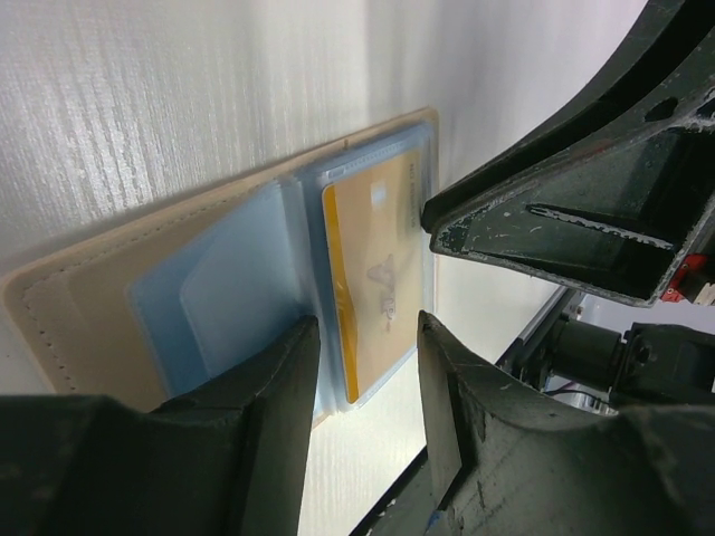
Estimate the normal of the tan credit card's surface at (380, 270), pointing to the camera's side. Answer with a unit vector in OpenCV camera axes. x=0.77, y=0.24, z=-0.59
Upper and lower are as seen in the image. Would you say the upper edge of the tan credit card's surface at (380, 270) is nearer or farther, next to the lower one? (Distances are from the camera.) nearer
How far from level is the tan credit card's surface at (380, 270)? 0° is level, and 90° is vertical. 1 degree
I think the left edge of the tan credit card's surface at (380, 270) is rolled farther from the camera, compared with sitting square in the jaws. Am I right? no
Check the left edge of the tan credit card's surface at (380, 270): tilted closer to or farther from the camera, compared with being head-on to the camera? closer to the camera
